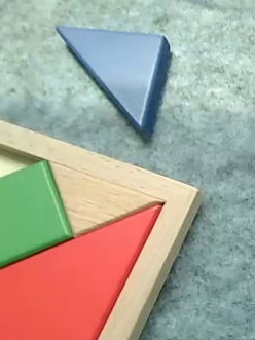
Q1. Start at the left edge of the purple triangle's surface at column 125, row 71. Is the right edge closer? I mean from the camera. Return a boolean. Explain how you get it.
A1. Normal (right, down, forward): [-0.35, -0.43, -0.84]
Result: true

